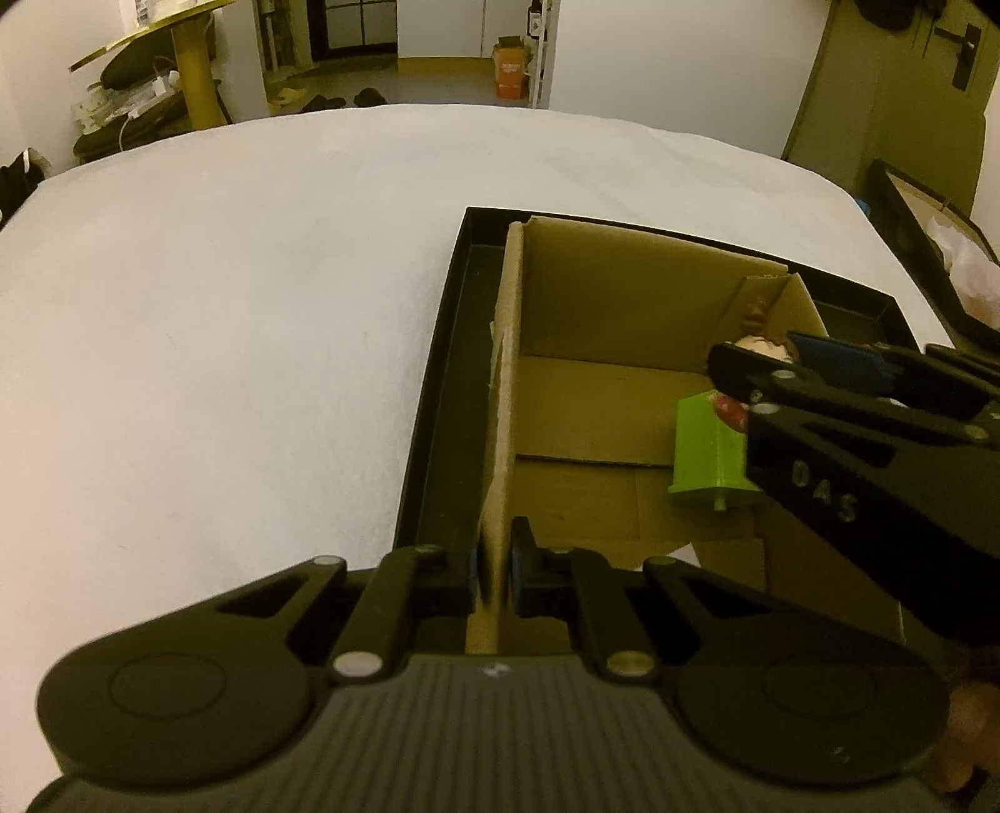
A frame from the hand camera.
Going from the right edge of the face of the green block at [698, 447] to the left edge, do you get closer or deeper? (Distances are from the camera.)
deeper
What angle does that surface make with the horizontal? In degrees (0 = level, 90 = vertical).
61 degrees
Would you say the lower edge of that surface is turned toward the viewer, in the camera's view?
yep
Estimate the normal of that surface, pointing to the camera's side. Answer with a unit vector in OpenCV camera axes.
[-0.84, -0.39, -0.37]
